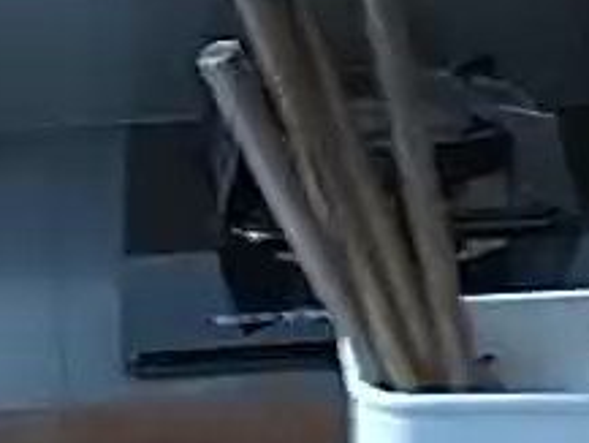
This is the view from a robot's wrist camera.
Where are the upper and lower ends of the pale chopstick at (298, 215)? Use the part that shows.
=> (209, 42) and (387, 389)
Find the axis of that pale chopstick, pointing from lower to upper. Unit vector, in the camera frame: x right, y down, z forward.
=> x=-0.39, y=-0.75, z=-0.54
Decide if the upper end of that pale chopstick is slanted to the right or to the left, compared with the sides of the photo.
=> Left.
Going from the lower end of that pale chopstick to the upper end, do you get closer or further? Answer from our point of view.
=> Closer.
